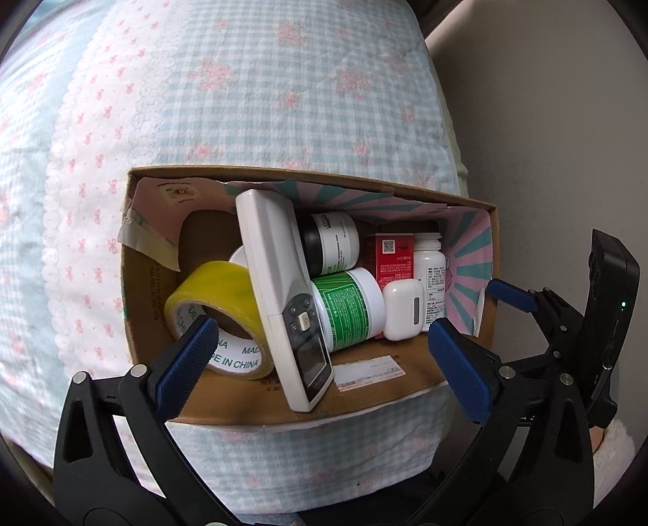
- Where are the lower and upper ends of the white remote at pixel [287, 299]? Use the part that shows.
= [317, 409] and [264, 187]
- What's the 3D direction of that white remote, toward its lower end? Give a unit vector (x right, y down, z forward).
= (0.22, 0.98, 0.01)
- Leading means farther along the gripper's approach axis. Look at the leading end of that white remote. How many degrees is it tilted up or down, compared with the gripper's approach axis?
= 72 degrees up
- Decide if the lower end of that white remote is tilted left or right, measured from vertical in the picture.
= right
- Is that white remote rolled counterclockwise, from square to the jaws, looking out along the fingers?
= yes
